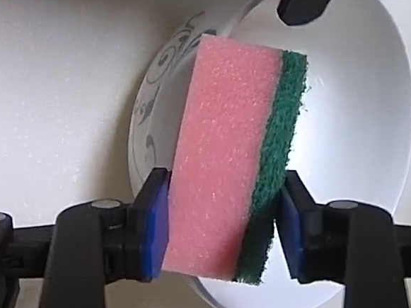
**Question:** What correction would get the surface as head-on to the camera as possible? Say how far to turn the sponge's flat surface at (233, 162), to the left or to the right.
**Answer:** 0°

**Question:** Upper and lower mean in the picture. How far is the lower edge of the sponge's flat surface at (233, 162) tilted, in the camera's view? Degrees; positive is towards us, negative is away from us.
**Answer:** -1

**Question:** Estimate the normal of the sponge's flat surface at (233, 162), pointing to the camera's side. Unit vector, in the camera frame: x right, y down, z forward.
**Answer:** (-0.05, 0.00, -1.00)

